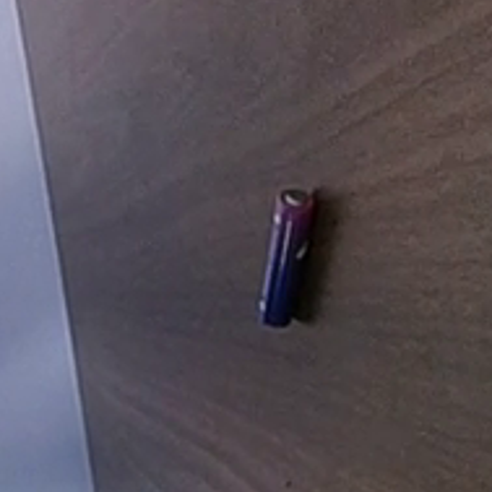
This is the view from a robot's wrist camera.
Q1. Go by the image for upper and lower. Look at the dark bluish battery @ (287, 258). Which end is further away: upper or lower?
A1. The lower end

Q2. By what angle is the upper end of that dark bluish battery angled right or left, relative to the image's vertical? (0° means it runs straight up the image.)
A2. 10 degrees right

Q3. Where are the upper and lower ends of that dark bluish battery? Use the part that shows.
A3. (298, 189) and (274, 326)

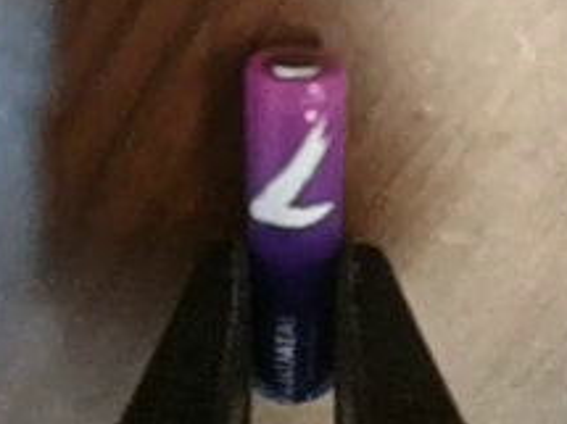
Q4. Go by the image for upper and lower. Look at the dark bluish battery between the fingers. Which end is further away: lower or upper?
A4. The lower end

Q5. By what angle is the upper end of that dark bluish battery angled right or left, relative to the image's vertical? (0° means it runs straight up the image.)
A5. 1 degree right

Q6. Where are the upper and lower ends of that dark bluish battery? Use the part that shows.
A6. (300, 49) and (292, 401)

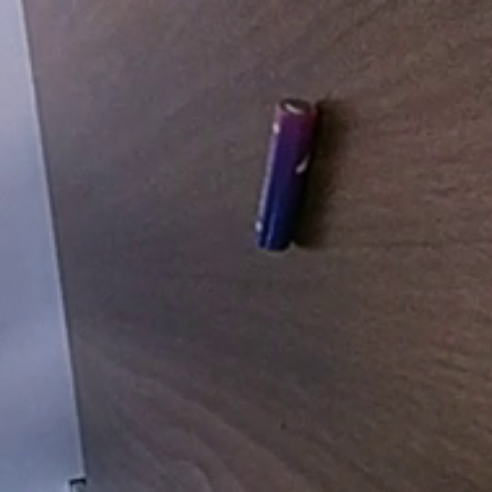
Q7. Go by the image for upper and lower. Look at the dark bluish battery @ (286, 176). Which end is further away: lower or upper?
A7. The lower end

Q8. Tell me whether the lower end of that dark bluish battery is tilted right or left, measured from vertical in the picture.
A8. Left

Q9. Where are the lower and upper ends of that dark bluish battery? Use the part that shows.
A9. (272, 252) and (299, 99)

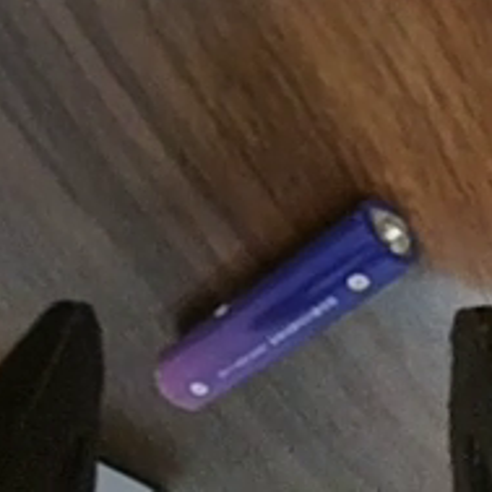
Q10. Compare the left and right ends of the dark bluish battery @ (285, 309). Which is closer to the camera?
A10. The right end

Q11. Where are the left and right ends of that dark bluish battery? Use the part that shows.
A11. (160, 390) and (406, 223)

